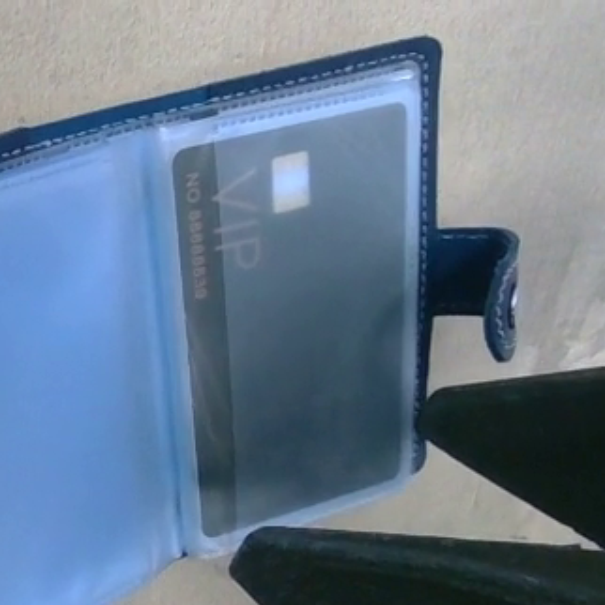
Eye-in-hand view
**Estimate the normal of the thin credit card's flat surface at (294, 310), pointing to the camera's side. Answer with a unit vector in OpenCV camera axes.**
x=0.68, y=0.14, z=-0.72

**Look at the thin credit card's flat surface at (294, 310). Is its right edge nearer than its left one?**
No.

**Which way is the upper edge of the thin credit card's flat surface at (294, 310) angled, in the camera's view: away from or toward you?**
Toward me.

